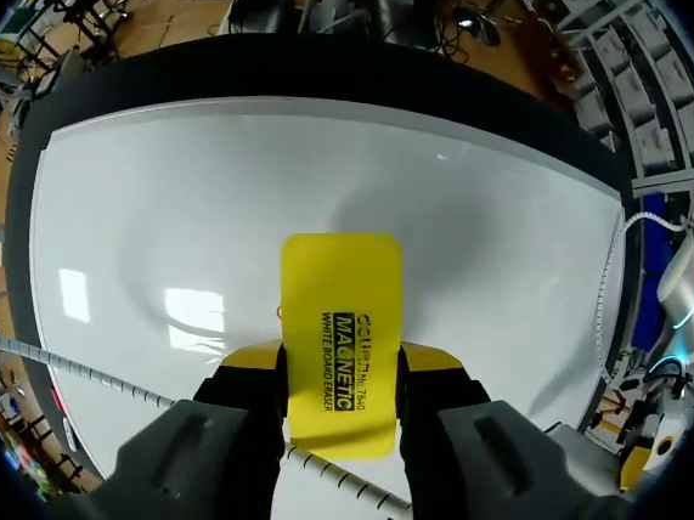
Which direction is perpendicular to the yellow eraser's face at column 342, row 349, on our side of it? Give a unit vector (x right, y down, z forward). (0.05, -0.06, -1.00)
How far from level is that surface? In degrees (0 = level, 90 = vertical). 9 deg
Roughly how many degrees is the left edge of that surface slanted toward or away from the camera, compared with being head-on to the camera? toward the camera by 2 deg
